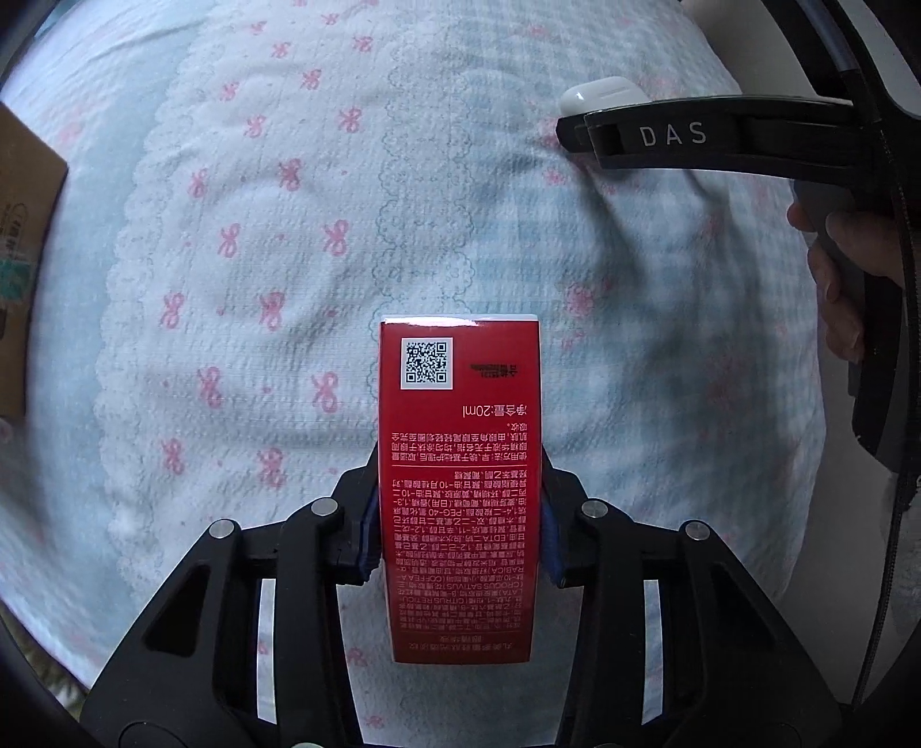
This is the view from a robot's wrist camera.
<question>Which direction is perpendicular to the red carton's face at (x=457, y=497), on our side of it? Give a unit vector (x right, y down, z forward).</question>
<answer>[0.02, -0.10, -0.99]</answer>
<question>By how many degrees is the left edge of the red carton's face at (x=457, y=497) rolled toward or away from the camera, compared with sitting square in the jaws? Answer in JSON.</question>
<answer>{"direction": "toward", "degrees": 1}</answer>
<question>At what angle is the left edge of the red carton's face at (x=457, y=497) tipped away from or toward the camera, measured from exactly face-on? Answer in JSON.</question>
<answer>{"direction": "toward", "degrees": 1}</answer>
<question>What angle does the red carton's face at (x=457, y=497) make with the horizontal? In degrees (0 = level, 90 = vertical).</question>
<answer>9°</answer>
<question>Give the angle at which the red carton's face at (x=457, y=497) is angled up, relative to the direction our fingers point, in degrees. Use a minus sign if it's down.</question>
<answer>25</answer>
